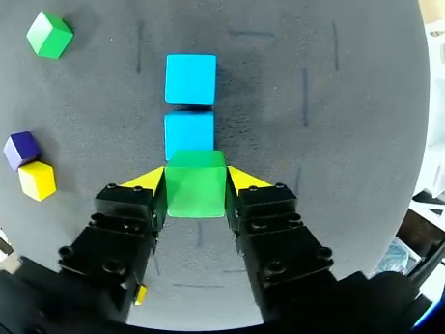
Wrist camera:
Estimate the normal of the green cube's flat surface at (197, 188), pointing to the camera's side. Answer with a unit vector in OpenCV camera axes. x=0.09, y=0.43, z=-0.90
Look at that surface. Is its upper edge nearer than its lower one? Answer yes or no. yes
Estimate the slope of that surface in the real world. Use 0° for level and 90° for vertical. 6°
